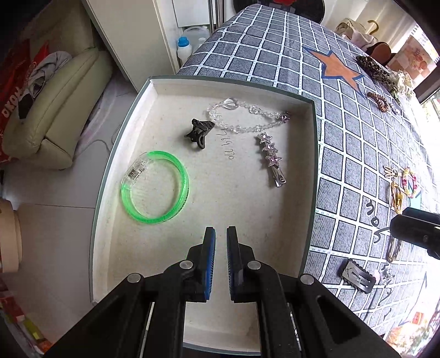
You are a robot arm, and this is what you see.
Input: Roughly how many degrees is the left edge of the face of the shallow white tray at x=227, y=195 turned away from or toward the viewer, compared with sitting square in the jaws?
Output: 1 deg away
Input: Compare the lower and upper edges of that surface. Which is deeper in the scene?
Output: upper
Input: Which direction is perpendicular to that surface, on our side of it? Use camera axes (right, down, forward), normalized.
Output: [-0.02, -0.24, -0.97]
